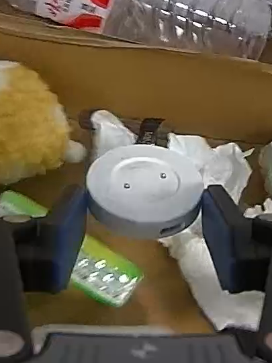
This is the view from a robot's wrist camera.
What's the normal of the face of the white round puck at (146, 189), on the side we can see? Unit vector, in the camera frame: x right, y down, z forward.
x=0.00, y=-0.66, z=-0.75
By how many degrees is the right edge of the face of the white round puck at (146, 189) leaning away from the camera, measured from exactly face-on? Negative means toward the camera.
1
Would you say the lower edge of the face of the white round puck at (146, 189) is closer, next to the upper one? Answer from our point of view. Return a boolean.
true
